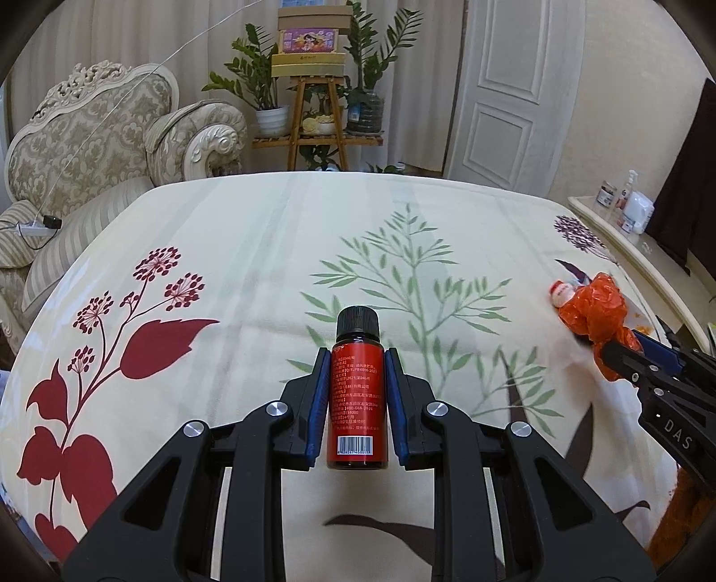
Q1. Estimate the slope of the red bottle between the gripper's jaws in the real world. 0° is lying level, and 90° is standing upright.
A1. 7°

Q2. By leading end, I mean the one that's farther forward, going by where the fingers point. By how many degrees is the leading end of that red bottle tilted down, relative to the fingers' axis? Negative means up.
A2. -36

